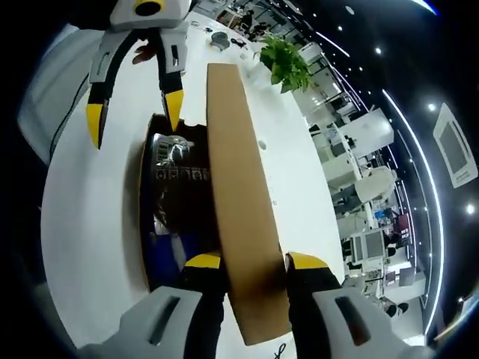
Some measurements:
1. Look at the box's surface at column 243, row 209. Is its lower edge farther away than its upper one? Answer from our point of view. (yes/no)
No.
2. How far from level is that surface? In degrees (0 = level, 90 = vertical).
30 degrees.
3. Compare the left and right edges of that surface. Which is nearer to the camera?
Left.
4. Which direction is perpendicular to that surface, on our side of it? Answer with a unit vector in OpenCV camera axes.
[0.14, -0.36, -0.92]
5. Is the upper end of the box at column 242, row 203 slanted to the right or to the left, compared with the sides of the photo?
Left.
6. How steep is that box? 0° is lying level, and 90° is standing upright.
0 degrees.
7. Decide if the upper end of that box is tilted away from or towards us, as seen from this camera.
Away.
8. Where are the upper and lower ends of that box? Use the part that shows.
column 221, row 62 and column 269, row 342
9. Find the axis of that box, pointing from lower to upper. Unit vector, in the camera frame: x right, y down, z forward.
[-0.15, -0.93, 0.34]
